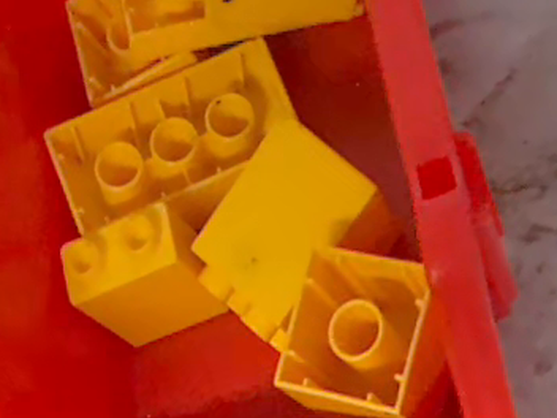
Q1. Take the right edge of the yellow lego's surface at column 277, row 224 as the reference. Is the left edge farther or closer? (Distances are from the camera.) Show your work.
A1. Normal (right, down, forward): [-0.33, -0.31, -0.89]
Result: farther

